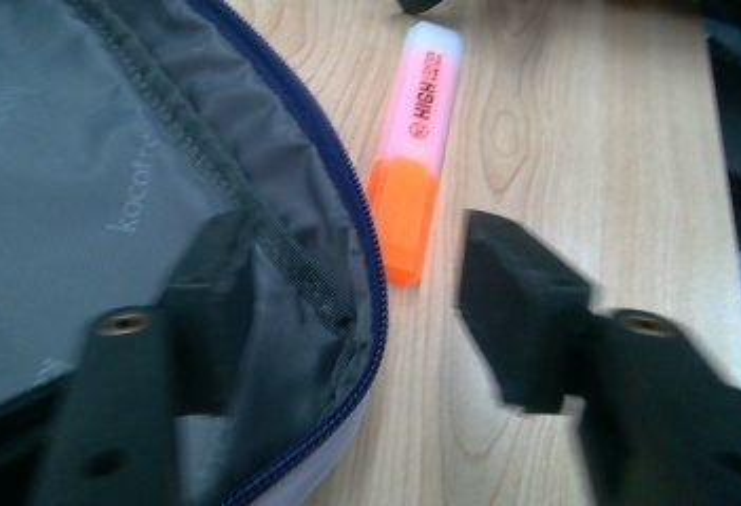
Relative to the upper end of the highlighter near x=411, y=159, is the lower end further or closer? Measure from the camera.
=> Closer.
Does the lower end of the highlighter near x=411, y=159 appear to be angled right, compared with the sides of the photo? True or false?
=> False.
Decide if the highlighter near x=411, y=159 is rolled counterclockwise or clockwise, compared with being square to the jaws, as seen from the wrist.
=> Clockwise.
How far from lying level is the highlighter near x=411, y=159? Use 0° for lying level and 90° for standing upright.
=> 0 degrees.
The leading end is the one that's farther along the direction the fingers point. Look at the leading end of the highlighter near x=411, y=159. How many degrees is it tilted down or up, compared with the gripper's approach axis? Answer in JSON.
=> {"direction": "up", "degrees": 45}
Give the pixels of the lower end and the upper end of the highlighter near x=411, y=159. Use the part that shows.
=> x=392, y=282 and x=432, y=22
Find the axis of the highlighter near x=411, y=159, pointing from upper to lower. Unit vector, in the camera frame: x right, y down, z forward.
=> x=-0.16, y=0.87, z=-0.47
